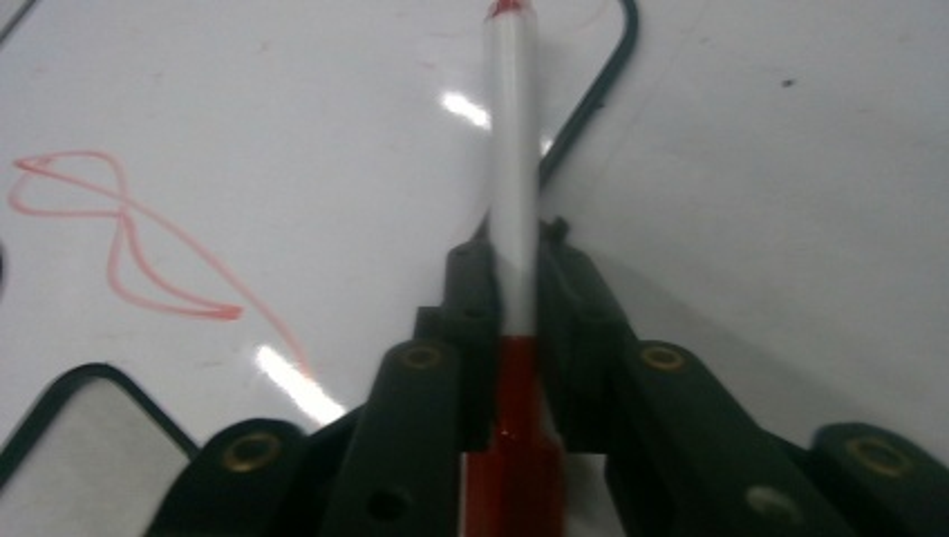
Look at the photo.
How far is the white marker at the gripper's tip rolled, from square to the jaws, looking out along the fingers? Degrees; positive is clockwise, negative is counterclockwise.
-1
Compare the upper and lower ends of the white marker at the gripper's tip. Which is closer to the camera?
The lower end.
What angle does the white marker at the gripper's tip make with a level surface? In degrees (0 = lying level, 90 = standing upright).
5°.
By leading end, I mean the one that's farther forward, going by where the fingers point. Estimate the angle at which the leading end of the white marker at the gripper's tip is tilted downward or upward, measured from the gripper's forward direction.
62° upward.
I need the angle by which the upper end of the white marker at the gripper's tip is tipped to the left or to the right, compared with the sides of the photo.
1° to the left.
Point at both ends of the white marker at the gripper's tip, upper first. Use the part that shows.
(x=509, y=0) and (x=518, y=334)
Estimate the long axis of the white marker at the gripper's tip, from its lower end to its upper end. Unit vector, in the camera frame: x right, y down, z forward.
[-0.01, -0.99, 0.17]
